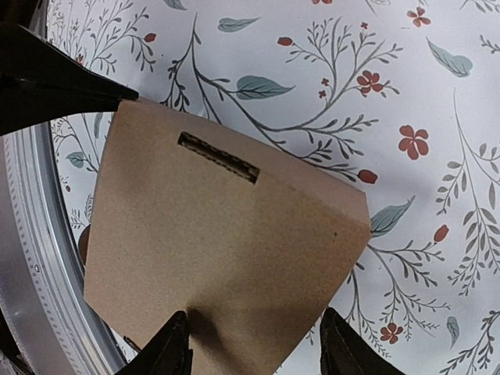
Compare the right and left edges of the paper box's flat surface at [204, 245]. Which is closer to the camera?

The right edge.

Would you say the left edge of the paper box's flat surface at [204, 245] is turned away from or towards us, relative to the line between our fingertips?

Away from us.

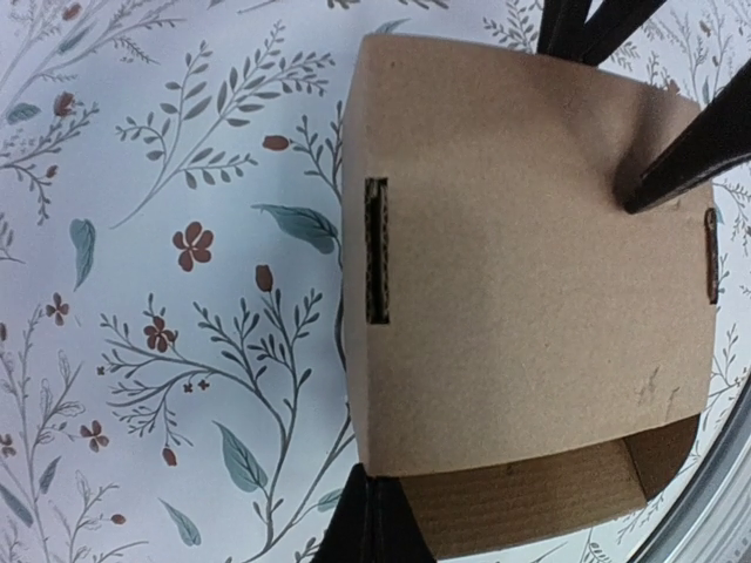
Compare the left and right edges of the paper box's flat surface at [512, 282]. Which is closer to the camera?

The left edge.

